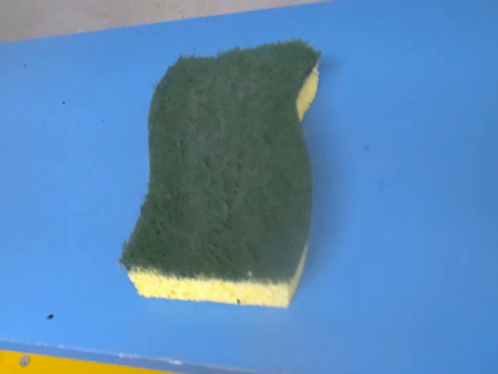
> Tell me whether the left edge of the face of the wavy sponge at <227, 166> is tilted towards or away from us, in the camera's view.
Away.
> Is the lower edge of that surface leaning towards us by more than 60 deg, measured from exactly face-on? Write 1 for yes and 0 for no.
0
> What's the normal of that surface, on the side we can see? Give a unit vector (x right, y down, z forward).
[-0.16, -0.69, -0.71]
